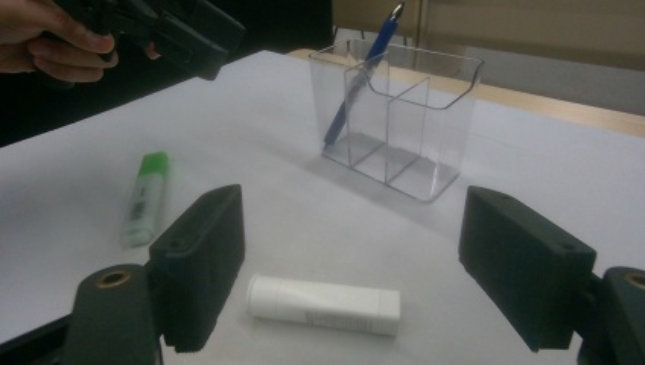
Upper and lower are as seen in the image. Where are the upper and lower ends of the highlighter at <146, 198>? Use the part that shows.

<158, 151> and <134, 248>

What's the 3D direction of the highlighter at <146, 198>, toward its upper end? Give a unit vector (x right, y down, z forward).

x=-0.25, y=-0.59, z=0.77

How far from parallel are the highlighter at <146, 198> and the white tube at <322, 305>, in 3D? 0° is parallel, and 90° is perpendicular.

65 deg

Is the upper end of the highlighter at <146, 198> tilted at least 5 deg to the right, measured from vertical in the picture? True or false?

True

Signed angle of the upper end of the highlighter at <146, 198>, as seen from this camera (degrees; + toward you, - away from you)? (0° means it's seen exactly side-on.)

-51

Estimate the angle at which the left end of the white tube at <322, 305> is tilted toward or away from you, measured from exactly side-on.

7 deg away from me

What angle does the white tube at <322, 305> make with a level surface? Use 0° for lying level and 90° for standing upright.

2 deg

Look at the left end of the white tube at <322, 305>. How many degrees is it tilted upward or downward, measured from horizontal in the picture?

8 deg upward

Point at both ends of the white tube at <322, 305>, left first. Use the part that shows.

<247, 293> and <399, 316>

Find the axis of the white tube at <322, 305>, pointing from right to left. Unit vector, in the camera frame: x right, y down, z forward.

x=-0.98, y=-0.09, z=0.16

